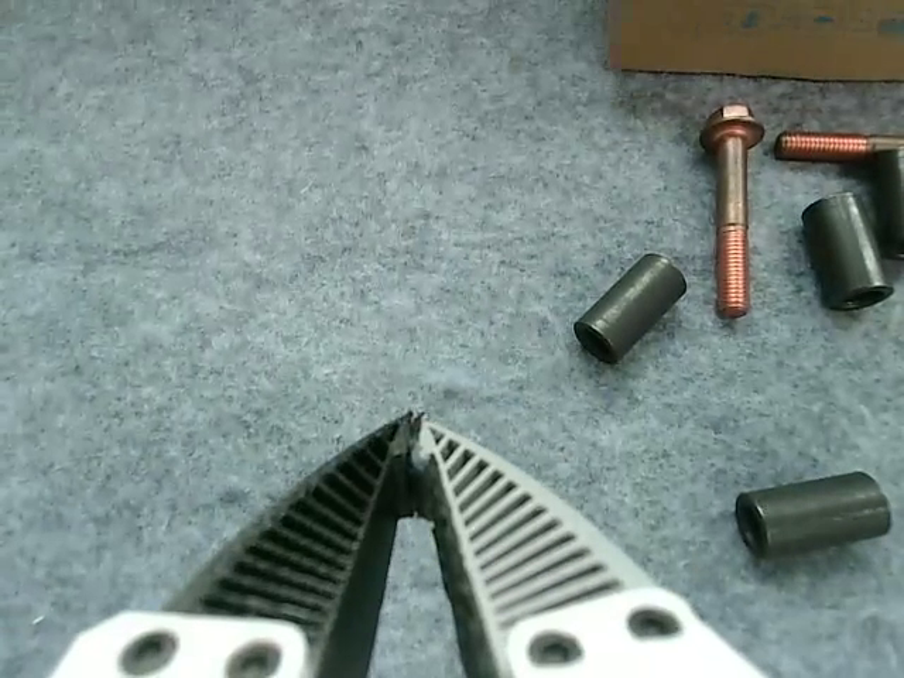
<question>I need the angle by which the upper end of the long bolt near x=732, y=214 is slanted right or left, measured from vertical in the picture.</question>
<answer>0 deg</answer>
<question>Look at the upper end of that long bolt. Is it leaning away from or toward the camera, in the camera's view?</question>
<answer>Away</answer>
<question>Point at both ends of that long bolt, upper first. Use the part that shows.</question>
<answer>x=731, y=104 and x=732, y=318</answer>
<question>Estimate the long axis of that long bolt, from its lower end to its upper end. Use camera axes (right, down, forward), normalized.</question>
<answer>(0.13, -0.94, 0.31)</answer>
